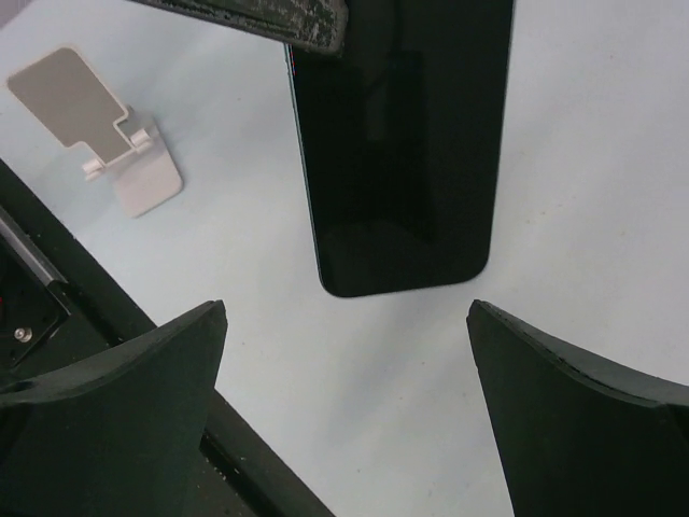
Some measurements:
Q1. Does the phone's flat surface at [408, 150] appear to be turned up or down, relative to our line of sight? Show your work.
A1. Normal (right, down, forward): [0.05, 0.47, -0.88]
Result: down

